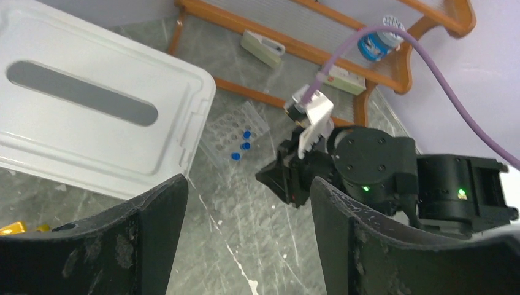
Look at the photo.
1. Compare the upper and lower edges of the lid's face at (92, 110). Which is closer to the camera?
Lower.
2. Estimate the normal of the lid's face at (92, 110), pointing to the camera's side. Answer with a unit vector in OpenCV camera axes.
[0.37, -0.34, -0.87]
